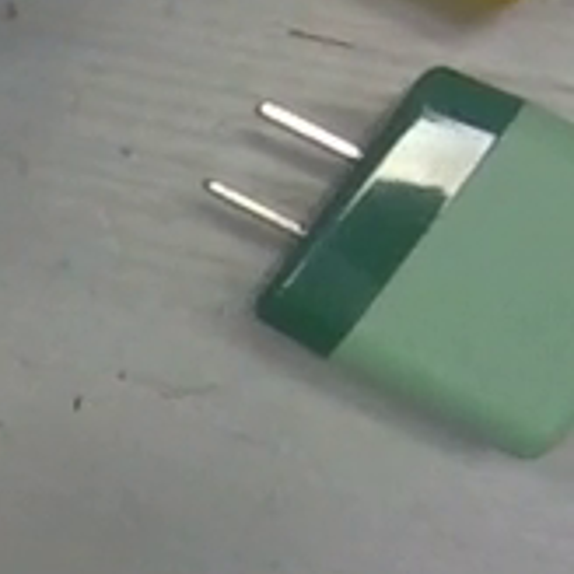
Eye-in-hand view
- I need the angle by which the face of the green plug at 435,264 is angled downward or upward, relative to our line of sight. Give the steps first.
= Normal (right, down, forward): [0.09, 0.00, -1.00]
Result: up by 1 degree
